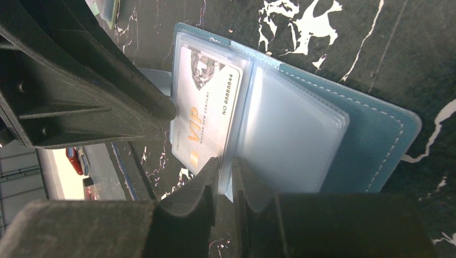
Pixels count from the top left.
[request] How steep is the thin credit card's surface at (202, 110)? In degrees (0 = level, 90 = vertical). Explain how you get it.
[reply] Normal (right, down, forward): [-0.73, 0.21, -0.65]
Up: [-0.76, 0.19, -0.62]
Result: 3 deg.
